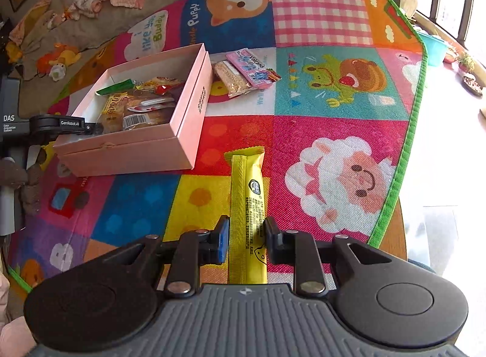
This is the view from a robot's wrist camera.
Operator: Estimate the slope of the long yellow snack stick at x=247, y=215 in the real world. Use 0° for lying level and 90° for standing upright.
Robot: 7°
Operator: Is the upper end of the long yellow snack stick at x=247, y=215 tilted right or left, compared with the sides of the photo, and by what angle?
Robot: 1° left
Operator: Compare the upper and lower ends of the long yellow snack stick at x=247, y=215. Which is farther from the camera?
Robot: upper
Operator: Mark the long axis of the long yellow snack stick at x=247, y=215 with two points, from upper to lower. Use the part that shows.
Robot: x=246, y=146 and x=247, y=284
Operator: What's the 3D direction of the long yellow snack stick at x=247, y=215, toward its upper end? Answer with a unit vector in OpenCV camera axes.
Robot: [0.00, -0.89, 0.45]
